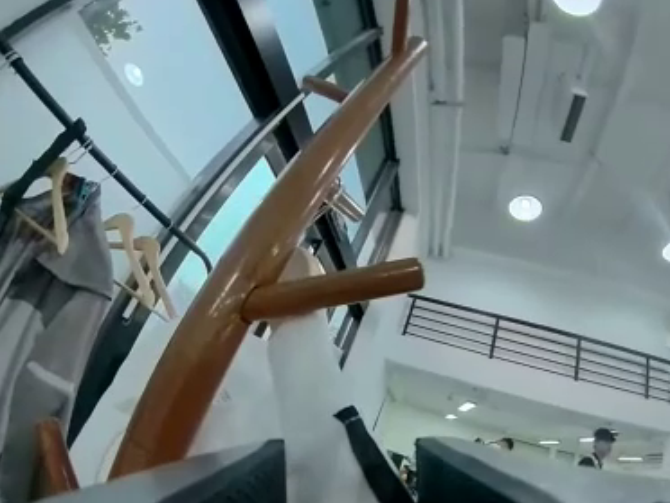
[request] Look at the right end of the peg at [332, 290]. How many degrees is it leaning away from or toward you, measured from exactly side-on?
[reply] 7° toward me
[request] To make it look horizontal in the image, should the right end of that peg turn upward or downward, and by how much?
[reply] turn it 11° downward
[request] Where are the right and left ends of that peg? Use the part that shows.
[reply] [423, 273] and [239, 308]
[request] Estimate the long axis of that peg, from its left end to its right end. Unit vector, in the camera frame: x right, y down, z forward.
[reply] (0.98, -0.19, -0.06)
